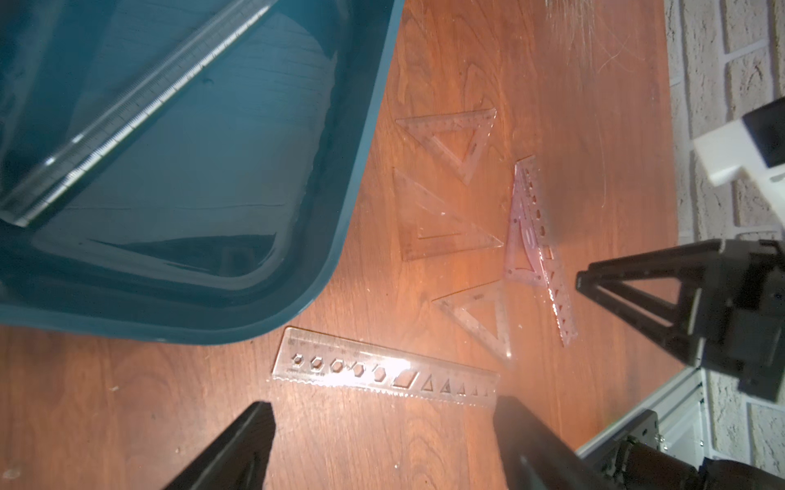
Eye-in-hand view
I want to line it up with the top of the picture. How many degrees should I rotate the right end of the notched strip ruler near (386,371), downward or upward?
turn it up by 10 deg
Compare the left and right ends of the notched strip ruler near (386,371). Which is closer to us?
left
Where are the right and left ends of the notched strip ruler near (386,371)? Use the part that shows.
(499,390) and (277,351)
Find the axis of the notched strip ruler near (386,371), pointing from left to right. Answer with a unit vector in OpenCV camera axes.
(0.84, 0.32, 0.43)
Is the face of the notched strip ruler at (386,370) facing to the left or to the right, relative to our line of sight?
right
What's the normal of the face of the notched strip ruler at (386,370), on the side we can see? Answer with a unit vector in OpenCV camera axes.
(0.46, -0.03, -0.89)
